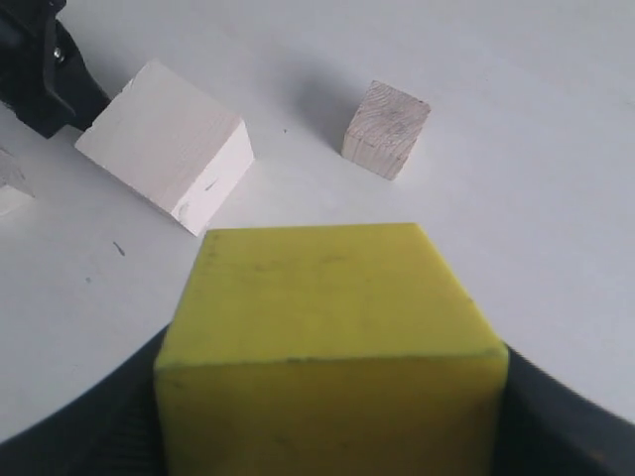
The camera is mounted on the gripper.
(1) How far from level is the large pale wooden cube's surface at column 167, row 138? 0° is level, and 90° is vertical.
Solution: 1°
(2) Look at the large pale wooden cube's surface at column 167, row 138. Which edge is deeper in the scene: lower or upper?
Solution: Upper
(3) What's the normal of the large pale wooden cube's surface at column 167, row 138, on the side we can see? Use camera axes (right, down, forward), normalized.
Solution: (0.04, -0.19, -0.98)
